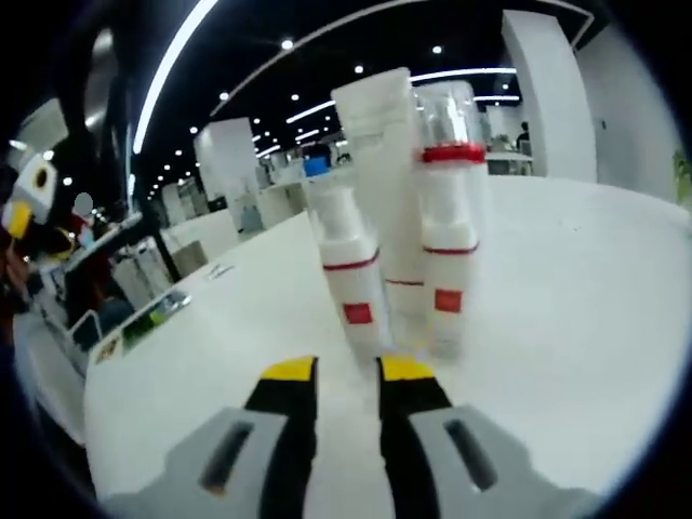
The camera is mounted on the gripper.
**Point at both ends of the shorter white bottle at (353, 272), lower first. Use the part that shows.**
(374, 357) and (332, 188)

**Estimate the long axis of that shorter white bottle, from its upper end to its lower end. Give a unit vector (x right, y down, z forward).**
[0.23, 0.90, 0.37]

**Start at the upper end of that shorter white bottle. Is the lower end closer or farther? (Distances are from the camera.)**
farther

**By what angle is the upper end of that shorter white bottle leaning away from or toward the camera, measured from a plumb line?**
away from the camera by 2 degrees

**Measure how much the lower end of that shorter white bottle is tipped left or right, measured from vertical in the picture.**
right by 14 degrees

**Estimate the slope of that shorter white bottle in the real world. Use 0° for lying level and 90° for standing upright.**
88 degrees

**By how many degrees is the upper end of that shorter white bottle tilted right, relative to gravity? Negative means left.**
0

